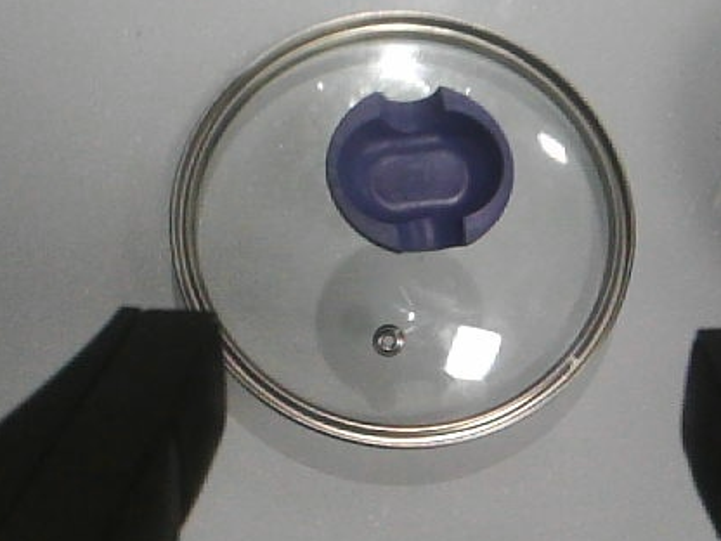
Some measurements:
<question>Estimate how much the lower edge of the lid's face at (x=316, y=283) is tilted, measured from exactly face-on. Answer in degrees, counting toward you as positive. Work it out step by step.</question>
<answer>Normal (right, down, forward): x=0.01, y=-0.25, z=-0.97
Result: 14</answer>
